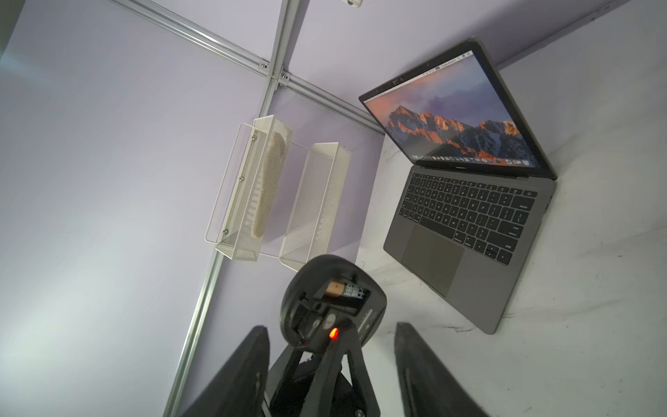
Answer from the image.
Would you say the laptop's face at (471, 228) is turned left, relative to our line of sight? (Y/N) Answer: Y
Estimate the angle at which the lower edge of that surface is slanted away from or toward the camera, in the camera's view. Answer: 17 degrees toward
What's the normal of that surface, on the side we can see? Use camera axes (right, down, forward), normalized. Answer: [-0.90, -0.27, -0.33]
